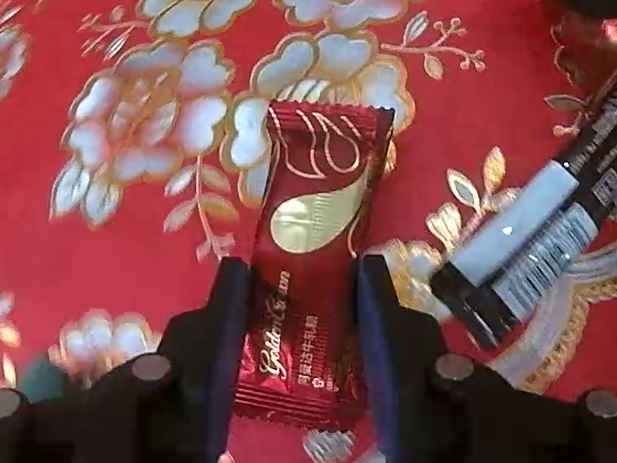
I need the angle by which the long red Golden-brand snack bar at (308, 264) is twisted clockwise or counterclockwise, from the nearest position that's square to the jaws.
clockwise by 9°
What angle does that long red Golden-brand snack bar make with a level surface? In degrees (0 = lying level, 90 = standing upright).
5°
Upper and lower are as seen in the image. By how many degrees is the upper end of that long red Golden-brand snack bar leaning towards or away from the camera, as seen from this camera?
away by 5°
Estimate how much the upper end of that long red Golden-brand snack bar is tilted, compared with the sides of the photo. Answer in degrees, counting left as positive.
-7
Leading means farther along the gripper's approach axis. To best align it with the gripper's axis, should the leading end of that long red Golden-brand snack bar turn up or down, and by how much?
turn it down by 57°
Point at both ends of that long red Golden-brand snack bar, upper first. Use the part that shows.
(327, 102) and (287, 423)
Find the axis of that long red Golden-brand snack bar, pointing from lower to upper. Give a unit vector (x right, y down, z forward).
(0.12, -0.98, 0.14)
